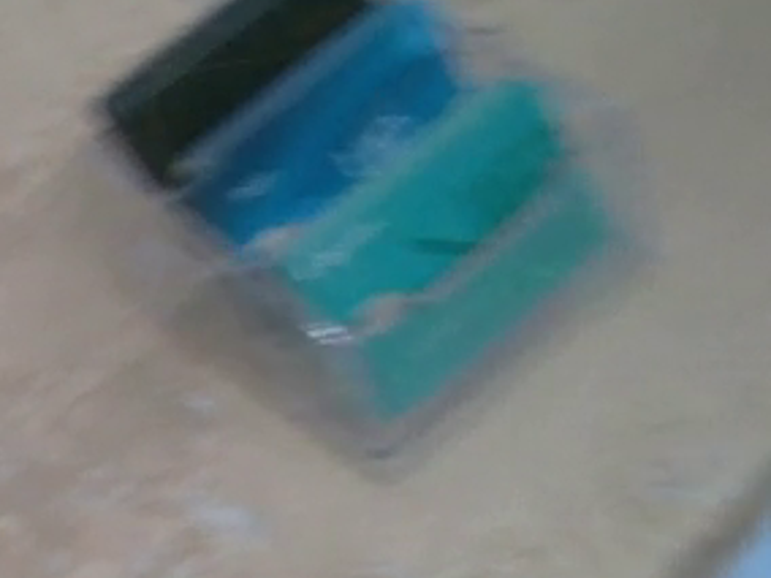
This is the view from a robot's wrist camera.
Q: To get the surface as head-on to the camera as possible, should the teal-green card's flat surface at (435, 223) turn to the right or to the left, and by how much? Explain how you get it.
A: Normal (right, down, forward): [0.56, -0.12, -0.82]
Result: turn it 37° left
